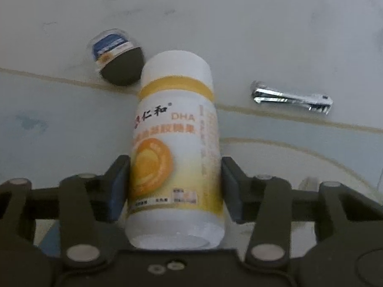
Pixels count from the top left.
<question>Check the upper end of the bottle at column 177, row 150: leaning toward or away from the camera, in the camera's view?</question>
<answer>Away</answer>
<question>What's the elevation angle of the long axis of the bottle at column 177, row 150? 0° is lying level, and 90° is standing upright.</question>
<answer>8°</answer>
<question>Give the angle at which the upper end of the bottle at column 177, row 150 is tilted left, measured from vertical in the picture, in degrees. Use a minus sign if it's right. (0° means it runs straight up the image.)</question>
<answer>1</answer>
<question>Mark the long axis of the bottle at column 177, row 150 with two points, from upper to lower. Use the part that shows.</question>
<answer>column 175, row 50 and column 178, row 249</answer>
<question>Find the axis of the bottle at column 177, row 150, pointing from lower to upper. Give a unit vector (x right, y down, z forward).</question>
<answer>(-0.04, -0.84, 0.55)</answer>
